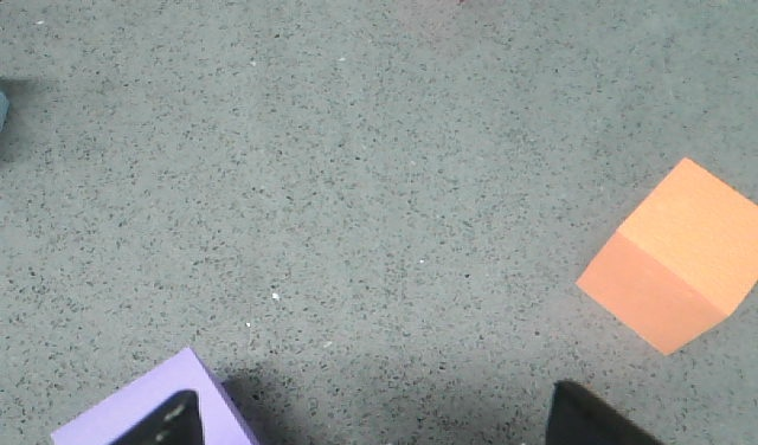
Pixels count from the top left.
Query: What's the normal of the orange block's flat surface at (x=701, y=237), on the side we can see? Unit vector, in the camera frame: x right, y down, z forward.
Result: x=0.01, y=-0.49, z=-0.87
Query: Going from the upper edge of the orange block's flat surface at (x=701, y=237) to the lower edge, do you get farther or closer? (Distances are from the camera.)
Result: closer
